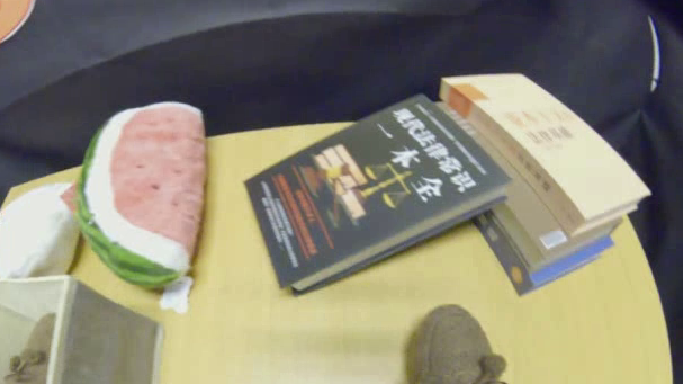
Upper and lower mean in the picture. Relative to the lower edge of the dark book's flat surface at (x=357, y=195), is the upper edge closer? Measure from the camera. no
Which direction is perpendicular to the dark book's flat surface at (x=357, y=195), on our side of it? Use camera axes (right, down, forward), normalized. [-0.32, -0.51, -0.80]
